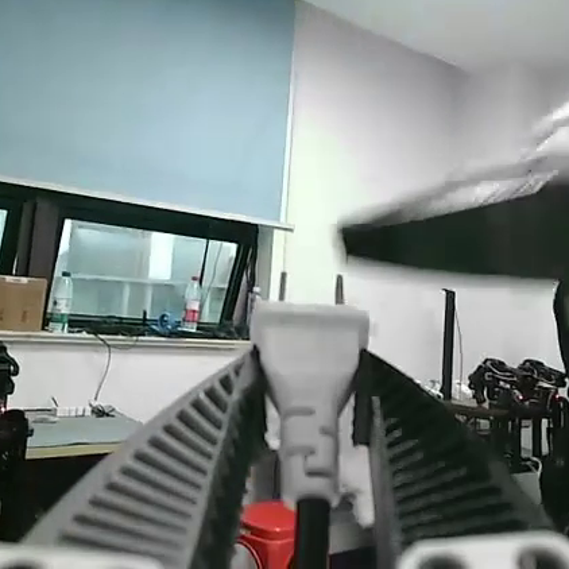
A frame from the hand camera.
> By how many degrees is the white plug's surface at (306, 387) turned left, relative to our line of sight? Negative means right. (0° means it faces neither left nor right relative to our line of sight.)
-1
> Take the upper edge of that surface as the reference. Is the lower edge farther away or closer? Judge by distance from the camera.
Closer.
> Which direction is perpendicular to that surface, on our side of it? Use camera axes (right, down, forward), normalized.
(-0.01, -0.41, -0.91)
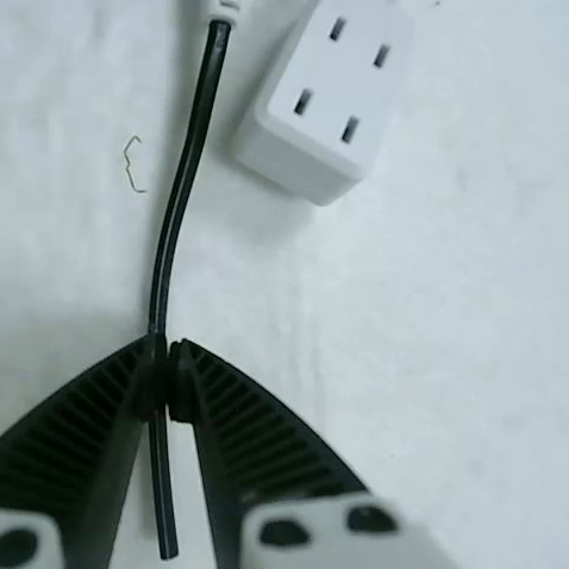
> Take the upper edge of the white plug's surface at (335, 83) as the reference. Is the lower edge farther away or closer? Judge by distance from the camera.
Closer.
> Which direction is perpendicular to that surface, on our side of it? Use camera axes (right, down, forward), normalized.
(0.39, -0.20, -0.90)
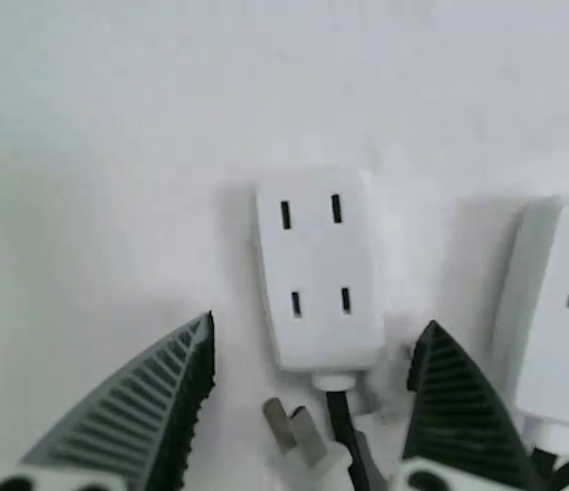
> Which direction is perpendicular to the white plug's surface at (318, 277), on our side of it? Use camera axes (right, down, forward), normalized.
(-0.13, 0.06, -0.99)
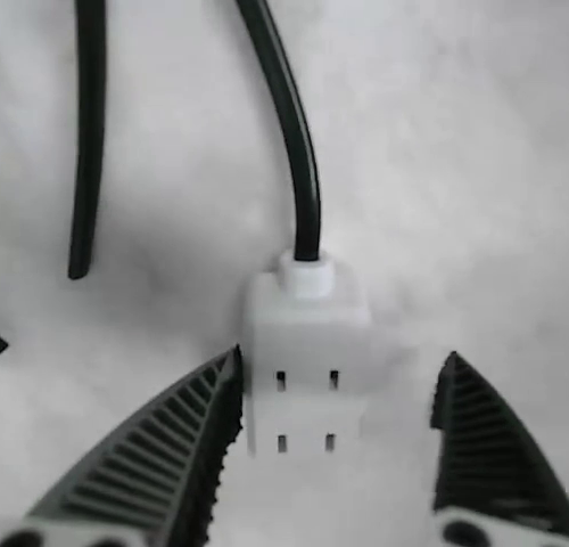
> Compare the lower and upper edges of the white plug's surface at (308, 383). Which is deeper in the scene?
Lower.
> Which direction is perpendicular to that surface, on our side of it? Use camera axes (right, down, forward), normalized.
(0.01, 0.52, -0.85)
